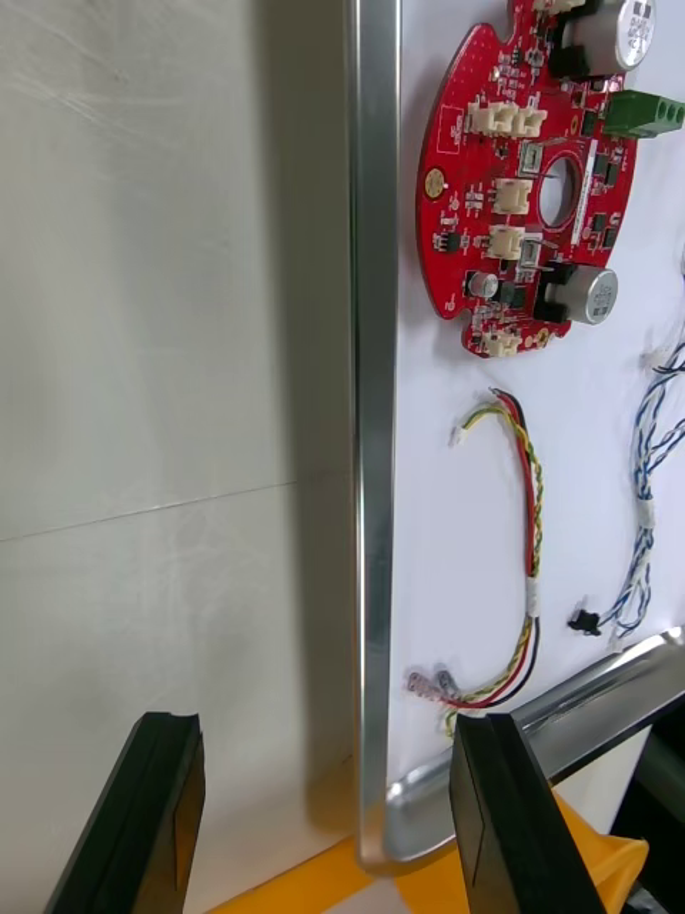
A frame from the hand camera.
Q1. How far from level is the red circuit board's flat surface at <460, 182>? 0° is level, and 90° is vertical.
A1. 2°

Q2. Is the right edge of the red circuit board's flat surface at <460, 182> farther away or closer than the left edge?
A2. farther away

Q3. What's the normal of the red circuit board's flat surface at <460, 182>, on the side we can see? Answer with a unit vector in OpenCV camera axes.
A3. x=0.49, y=0.37, z=-0.79

